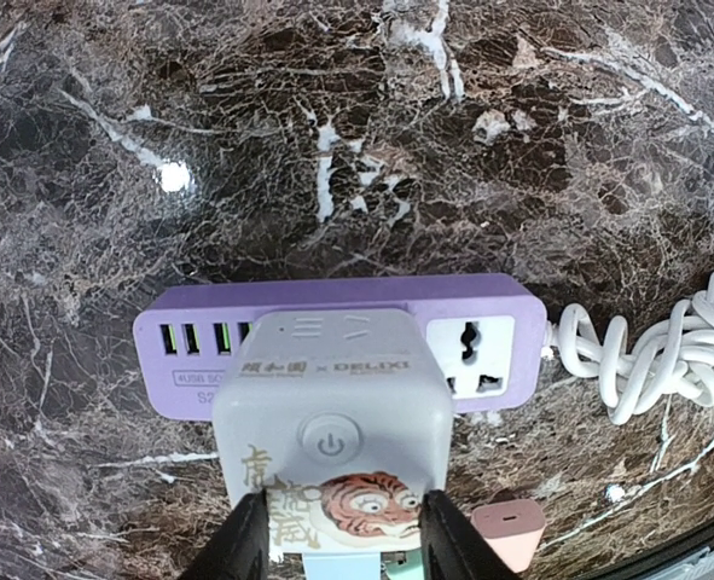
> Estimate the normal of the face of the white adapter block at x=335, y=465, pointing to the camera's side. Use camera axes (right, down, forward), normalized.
(0.03, 0.23, -0.97)
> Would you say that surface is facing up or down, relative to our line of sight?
down
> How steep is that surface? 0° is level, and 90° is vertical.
3°
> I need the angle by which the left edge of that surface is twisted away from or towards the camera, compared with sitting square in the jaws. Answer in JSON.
{"direction": "none", "degrees": 0}
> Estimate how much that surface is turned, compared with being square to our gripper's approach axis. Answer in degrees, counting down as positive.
-10
